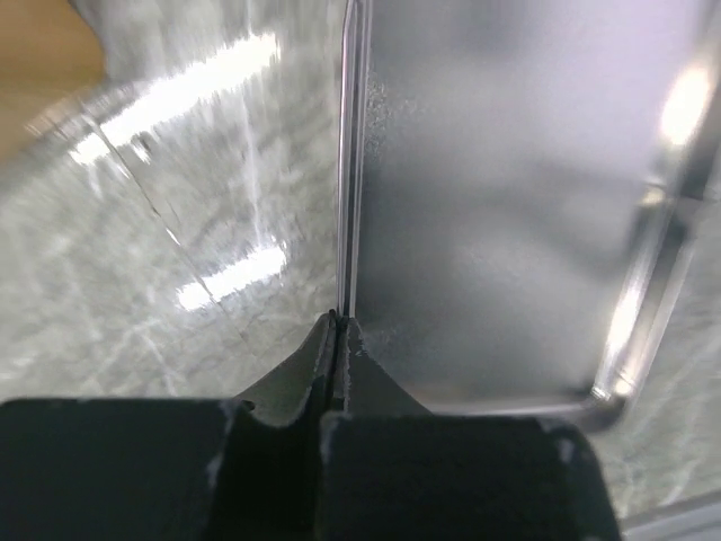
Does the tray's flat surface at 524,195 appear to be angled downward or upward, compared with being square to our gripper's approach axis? up
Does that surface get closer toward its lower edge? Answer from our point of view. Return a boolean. false
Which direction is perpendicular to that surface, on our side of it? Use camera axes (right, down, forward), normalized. x=0.06, y=0.40, z=-0.91
